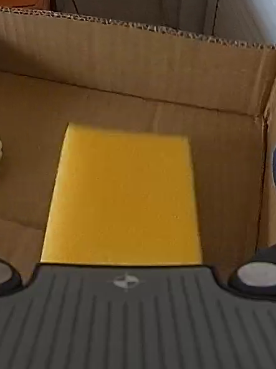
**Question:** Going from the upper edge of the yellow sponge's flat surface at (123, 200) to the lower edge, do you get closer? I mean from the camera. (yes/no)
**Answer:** yes

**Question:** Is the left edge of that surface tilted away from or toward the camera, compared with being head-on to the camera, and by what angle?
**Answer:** 1° away from the camera

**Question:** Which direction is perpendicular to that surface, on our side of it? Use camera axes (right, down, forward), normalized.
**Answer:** x=0.01, y=-0.55, z=-0.83

